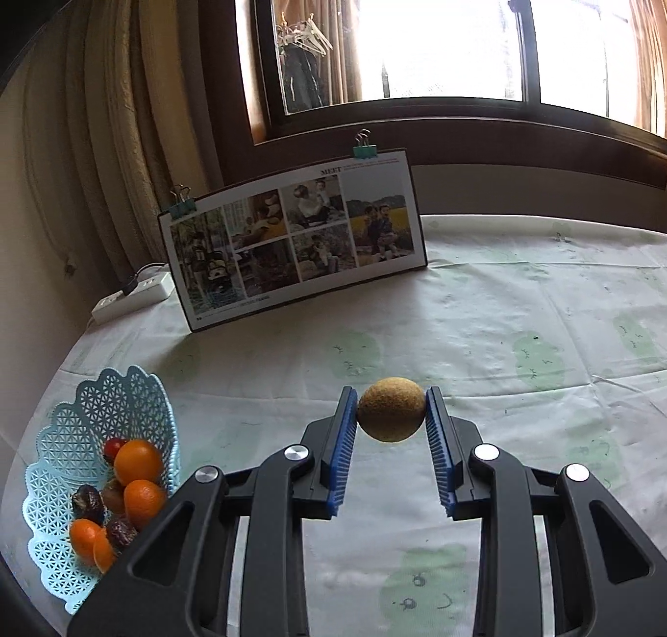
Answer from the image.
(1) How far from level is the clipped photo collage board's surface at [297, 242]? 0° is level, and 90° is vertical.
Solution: 72 degrees
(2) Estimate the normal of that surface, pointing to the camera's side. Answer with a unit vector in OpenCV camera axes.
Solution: [0.10, 0.30, -0.95]
